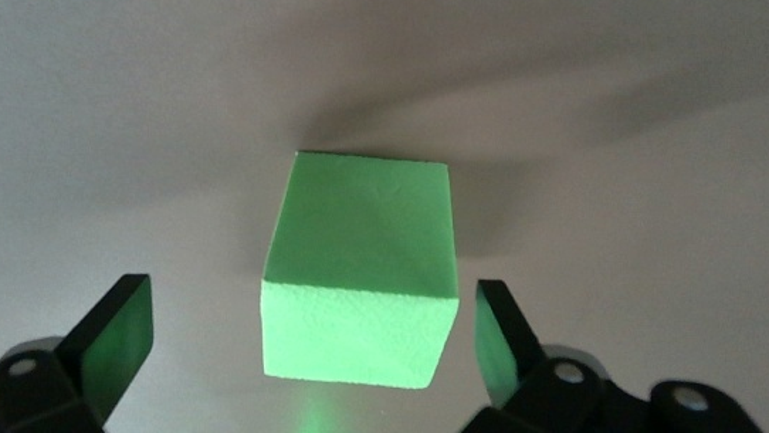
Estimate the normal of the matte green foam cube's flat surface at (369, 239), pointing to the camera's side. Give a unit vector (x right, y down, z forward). [0.11, -0.64, -0.76]
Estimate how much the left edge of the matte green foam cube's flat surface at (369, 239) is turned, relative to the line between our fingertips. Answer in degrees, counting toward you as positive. 5
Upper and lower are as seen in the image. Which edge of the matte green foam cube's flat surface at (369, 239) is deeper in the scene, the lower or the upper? the upper edge
